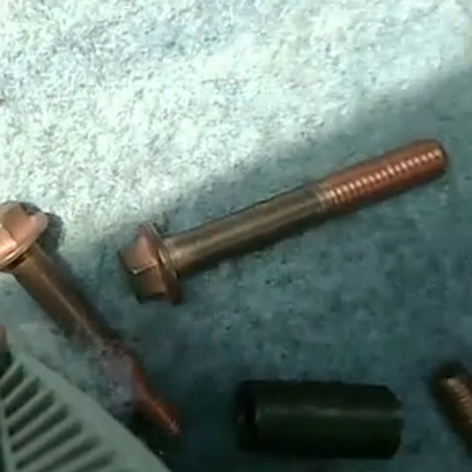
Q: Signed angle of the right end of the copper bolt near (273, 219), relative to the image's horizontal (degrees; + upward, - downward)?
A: 21
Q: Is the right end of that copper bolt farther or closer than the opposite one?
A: Farther
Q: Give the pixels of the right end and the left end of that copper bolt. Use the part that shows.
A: (445, 153) and (126, 276)
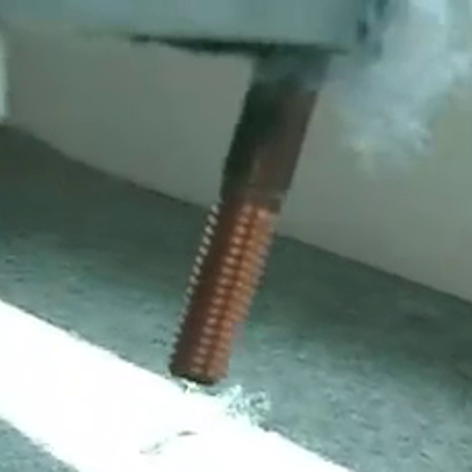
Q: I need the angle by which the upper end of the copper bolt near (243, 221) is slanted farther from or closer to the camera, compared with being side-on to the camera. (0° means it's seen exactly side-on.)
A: Farther from the camera by 2 degrees
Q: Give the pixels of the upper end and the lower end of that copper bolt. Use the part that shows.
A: (299, 50) and (190, 381)
